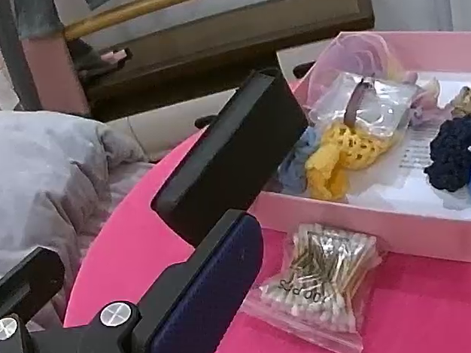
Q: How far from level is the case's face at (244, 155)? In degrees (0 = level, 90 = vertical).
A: 80 degrees
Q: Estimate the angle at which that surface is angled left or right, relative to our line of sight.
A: right by 38 degrees
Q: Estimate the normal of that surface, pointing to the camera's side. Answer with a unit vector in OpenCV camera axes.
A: (0.60, 0.10, -0.79)
